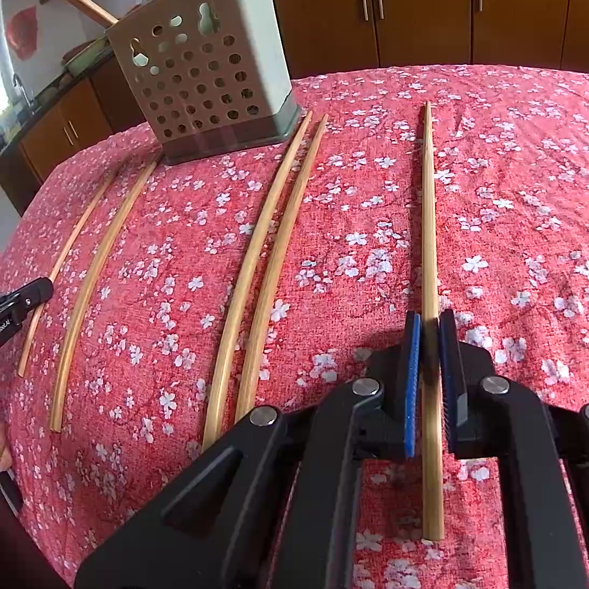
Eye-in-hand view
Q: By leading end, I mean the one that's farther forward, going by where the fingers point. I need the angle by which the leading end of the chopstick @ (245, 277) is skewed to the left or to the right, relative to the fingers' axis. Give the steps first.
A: Ends: upper (311, 111); lower (211, 450)
Axis, lower to upper (right, down, forward): x=0.18, y=-0.86, z=0.48
Fingers: x=0.37, y=-0.41, z=0.83
Result: Left by 3 deg.
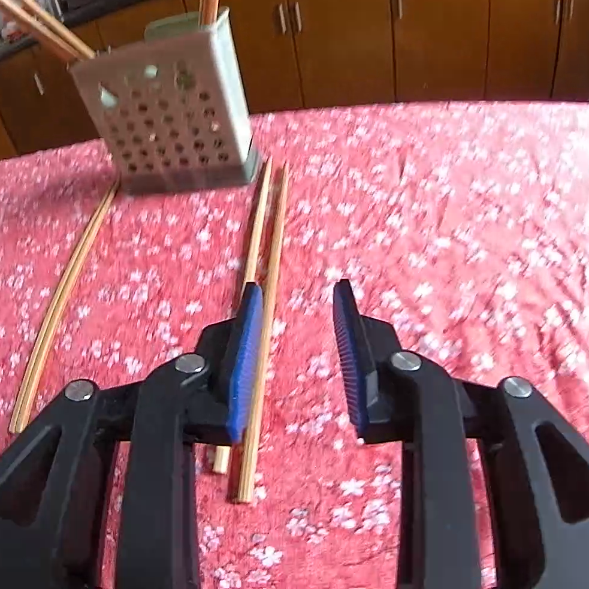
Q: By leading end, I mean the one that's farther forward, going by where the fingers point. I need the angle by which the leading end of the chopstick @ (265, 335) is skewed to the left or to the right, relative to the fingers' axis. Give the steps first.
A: Ends: upper (287, 165); lower (246, 503)
Axis, lower to upper (right, down, forward): x=0.06, y=-0.82, z=0.56
Fingers: x=0.01, y=-0.49, z=0.87
Result: Right by 4 deg.
